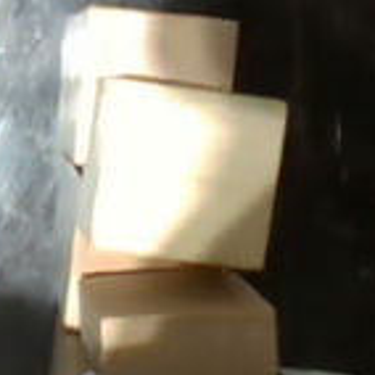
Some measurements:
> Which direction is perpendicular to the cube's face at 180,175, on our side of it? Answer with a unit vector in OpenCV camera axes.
(0.14, 0.14, -0.98)
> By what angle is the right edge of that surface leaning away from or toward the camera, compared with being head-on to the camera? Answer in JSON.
{"direction": "away", "degrees": 8}
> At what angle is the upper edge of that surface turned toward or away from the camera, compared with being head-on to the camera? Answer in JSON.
{"direction": "toward", "degrees": 8}
